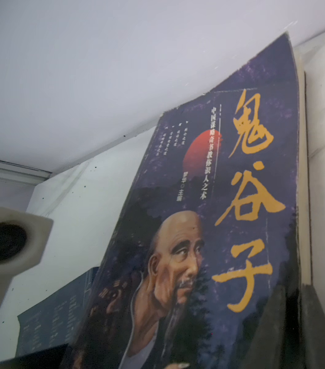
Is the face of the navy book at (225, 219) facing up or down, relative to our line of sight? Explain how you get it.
Normal (right, down, forward): [-0.80, -0.32, -0.50]
Result: Up.
